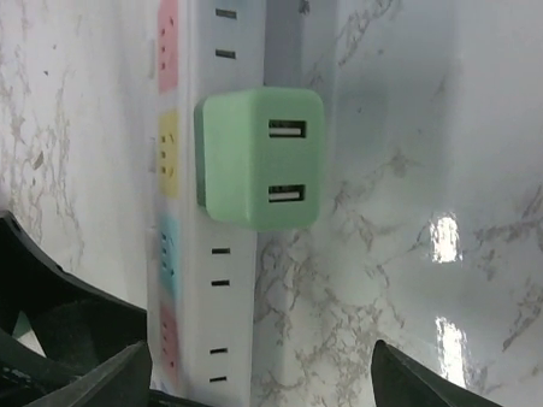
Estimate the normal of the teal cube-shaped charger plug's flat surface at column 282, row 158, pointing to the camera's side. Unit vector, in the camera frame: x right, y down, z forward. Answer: x=0.36, y=0.09, z=-0.93
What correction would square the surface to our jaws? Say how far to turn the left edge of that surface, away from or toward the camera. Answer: Turn it away from the camera by 20°.
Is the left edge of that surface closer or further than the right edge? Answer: Closer.
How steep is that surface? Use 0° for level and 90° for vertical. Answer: 64°.
